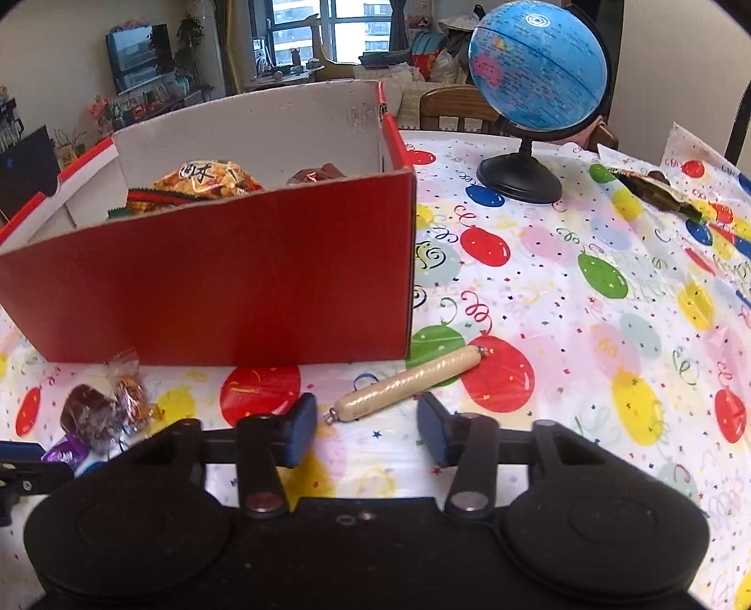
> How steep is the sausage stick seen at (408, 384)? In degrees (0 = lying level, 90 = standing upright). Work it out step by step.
Ends: right (491, 346); left (324, 418)
Axis, left to right (right, down, forward): x=0.90, y=-0.30, z=0.32
Up: x=-0.02, y=-0.70, z=-0.72
Result: 2°
